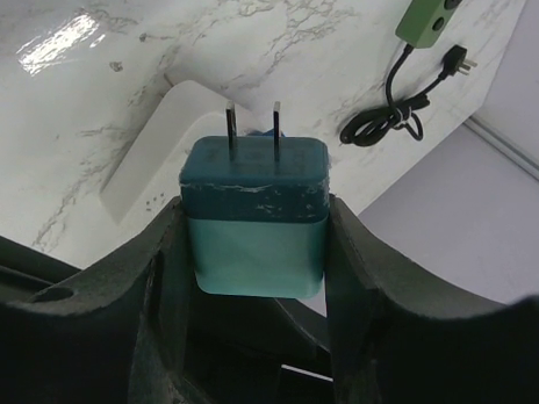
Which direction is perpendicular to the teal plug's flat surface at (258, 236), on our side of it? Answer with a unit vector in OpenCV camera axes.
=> [-0.10, 0.60, -0.79]
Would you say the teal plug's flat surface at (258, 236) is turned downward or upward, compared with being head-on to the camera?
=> Downward
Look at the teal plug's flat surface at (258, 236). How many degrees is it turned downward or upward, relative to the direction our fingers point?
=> 20° upward
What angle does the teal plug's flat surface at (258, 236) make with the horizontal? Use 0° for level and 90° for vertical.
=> 49°
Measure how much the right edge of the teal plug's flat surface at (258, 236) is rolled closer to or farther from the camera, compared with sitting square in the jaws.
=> 6° closer to the camera
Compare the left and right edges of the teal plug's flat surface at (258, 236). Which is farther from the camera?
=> The left edge
